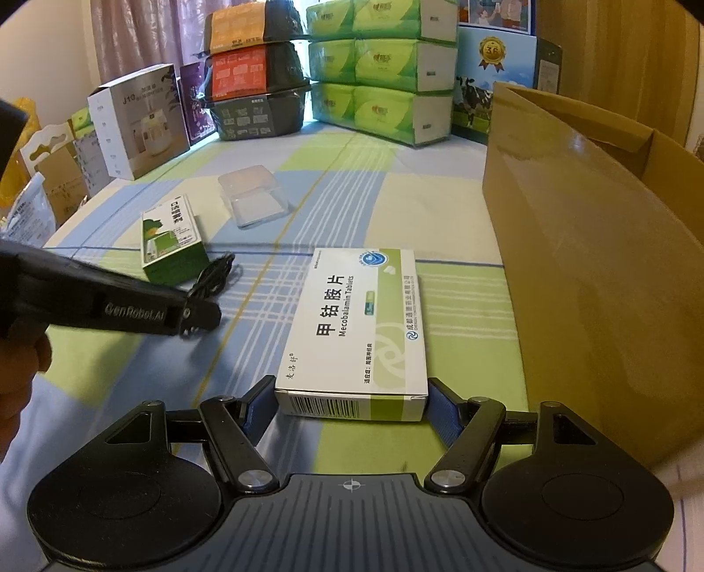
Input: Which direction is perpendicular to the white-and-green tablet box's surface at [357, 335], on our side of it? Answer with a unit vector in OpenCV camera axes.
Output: [-0.01, -0.74, -0.67]
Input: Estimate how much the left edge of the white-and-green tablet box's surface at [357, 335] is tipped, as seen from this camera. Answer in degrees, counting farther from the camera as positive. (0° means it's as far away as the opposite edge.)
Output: 0
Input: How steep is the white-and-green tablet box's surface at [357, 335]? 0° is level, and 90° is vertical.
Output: 1 degree.
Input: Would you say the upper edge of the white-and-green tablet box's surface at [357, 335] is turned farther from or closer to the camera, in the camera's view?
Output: Farther from the camera.
